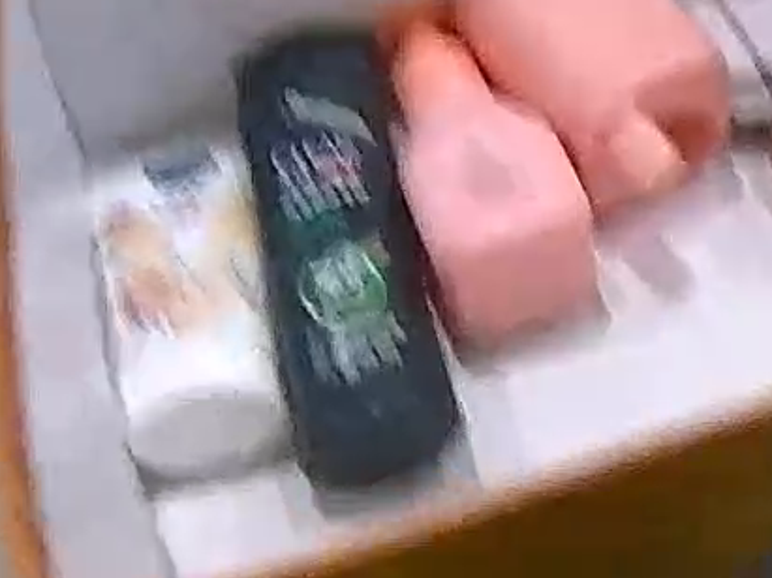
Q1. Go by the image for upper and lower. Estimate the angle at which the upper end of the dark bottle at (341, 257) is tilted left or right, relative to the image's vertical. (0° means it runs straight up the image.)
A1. 11 deg left

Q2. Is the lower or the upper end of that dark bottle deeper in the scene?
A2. Upper

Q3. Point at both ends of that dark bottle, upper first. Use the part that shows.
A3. (304, 30) and (391, 482)

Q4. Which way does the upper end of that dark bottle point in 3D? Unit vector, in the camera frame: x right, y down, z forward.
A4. x=-0.18, y=-0.79, z=0.58

